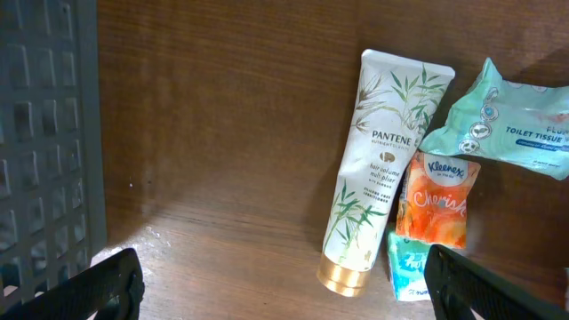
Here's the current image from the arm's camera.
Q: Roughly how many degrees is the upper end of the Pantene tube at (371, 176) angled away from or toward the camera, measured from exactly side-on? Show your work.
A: Ends: upper (409, 57); lower (334, 291)
Axis, lower to upper (right, down, forward): x=0.26, y=-0.95, z=-0.15
Result: 8 degrees toward
